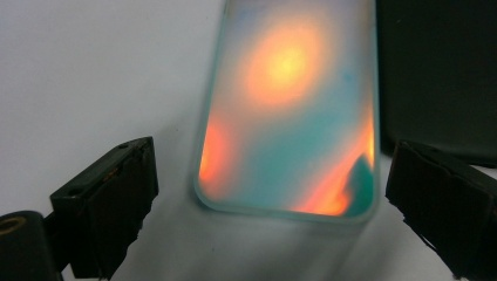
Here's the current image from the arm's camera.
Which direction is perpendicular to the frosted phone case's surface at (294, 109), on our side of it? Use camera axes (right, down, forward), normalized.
x=-0.05, y=-0.30, z=-0.95
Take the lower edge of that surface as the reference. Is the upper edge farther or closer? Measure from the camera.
Farther
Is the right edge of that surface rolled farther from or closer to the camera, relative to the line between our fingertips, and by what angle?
3 deg closer
